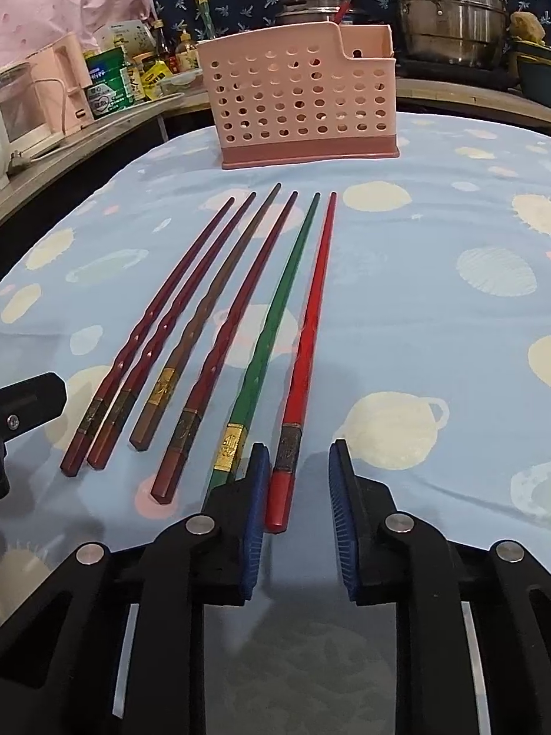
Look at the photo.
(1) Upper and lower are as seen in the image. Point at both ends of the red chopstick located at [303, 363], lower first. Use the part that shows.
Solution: [273, 534] and [333, 192]
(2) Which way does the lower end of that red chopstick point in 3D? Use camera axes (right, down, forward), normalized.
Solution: x=-0.18, y=0.78, z=-0.60
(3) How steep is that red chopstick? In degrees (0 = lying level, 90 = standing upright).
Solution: 0 degrees
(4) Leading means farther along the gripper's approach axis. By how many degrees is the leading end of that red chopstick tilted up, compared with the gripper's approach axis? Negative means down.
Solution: 36
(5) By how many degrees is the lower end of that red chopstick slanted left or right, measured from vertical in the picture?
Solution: left by 10 degrees
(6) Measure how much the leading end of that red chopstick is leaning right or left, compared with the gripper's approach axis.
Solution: right by 10 degrees
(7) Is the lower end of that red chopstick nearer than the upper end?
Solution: yes
